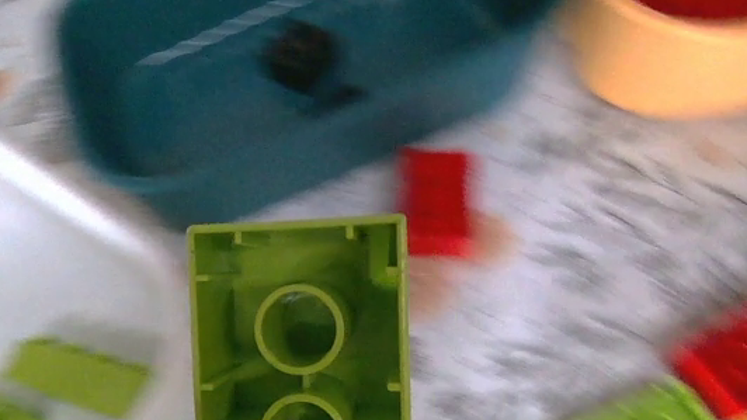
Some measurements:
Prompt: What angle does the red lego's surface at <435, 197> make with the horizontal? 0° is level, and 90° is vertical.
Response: 2°.

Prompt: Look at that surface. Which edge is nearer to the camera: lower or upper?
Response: Lower.

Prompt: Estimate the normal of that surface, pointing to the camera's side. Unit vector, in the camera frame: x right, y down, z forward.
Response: (-0.07, -0.51, -0.86)

